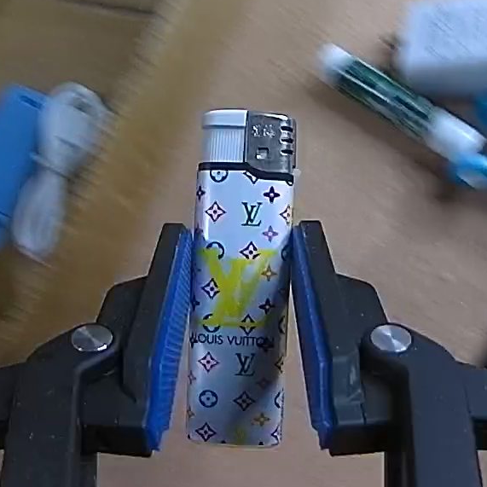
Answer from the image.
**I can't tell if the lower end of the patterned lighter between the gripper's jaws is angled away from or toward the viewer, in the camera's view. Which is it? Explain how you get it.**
Ends: lower (x=232, y=444); upper (x=253, y=110)
Axis, upper to lower (right, down, forward): (-0.06, 0.99, 0.09)
Result: Away

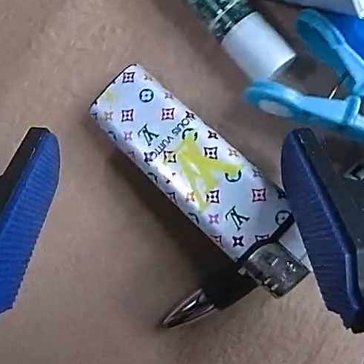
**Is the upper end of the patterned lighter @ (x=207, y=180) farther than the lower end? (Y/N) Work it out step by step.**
Ends: upper (x=111, y=80); lower (x=306, y=275)
Axis, lower to upper (right, down, forward): (-0.67, -0.72, 0.18)
Result: Y

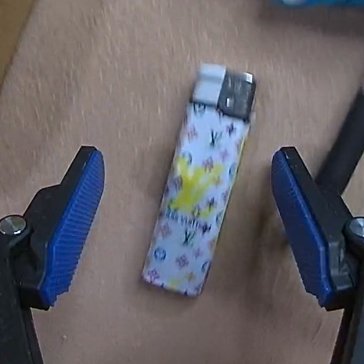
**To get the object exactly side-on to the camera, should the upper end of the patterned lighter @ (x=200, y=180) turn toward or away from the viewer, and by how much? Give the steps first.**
Ends: upper (x=226, y=67); lower (x=172, y=292)
Axis, lower to upper (right, down, forward): (0.23, -0.96, -0.14)
Result: Turn it 8 degrees away from the viewer

